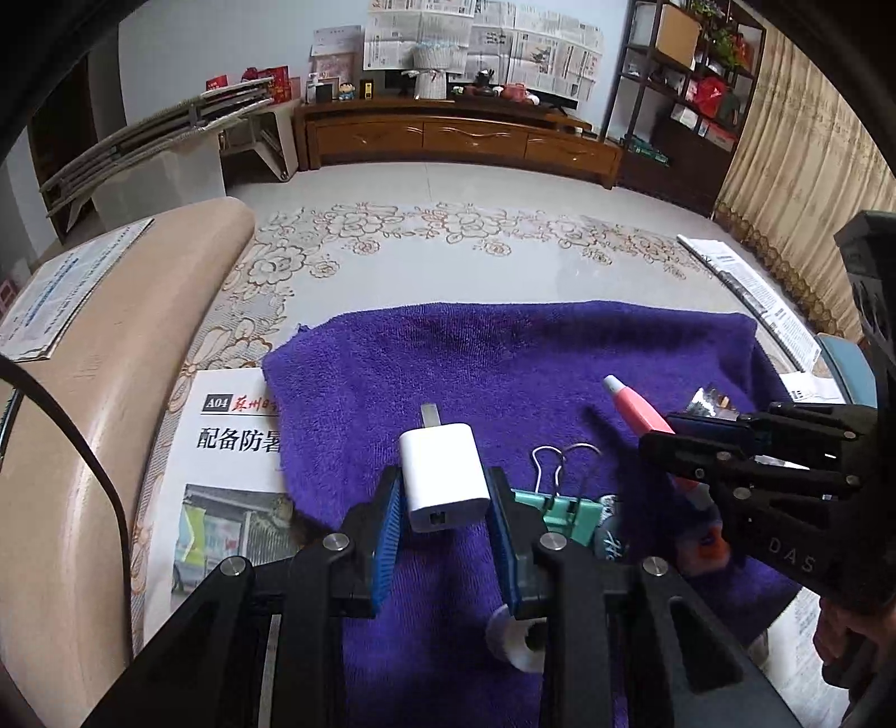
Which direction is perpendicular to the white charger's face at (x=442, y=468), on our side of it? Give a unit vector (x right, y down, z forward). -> [0.04, -0.63, -0.77]
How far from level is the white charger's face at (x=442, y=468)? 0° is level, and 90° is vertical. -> 2 degrees.
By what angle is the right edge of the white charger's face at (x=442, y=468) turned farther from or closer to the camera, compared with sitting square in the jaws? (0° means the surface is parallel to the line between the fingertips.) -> 1 degree farther from the camera.
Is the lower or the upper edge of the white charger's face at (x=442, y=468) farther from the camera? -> The upper edge.
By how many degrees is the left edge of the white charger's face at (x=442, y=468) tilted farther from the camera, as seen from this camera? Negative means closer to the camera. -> -2
